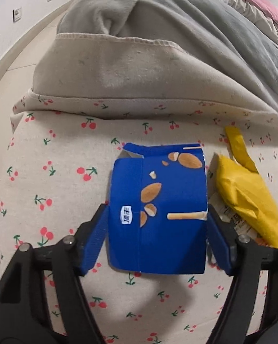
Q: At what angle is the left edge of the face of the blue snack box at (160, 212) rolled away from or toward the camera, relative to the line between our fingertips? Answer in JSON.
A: {"direction": "away", "degrees": 8}
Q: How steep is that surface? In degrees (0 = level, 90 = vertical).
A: 23°
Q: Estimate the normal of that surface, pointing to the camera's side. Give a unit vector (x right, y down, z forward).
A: [-0.22, -0.27, -0.94]
